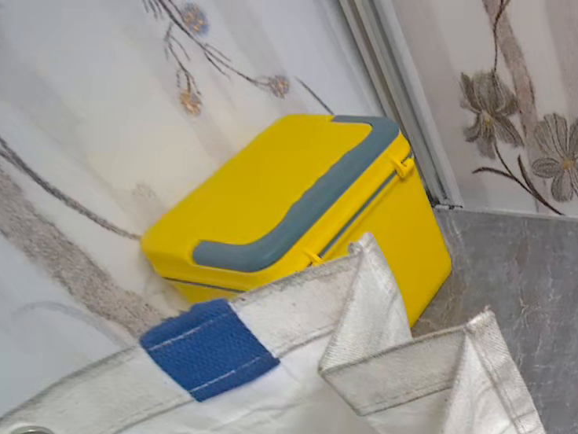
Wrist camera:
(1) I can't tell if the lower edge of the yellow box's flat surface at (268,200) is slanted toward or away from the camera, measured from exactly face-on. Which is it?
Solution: toward the camera
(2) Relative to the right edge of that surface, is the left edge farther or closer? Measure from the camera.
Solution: farther
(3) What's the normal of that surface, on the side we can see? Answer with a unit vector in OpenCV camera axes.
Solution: [-0.43, -0.77, -0.47]
